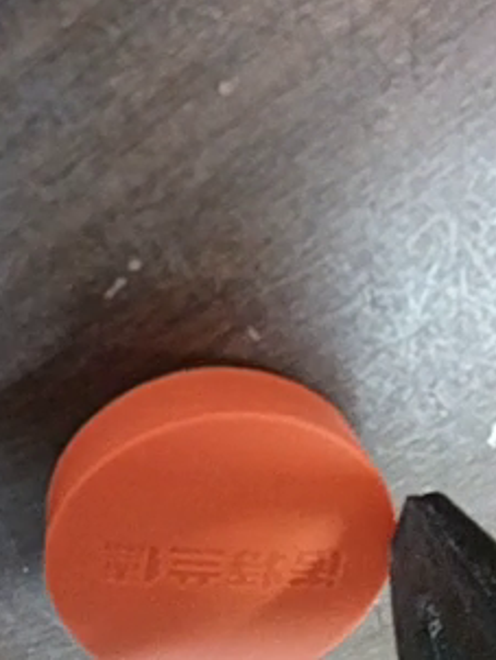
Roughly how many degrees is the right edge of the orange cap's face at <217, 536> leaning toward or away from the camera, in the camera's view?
6° away.
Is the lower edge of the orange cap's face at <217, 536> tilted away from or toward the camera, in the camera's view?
Away.
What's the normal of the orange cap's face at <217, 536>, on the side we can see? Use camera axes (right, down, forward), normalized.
[0.13, 0.23, -0.96]
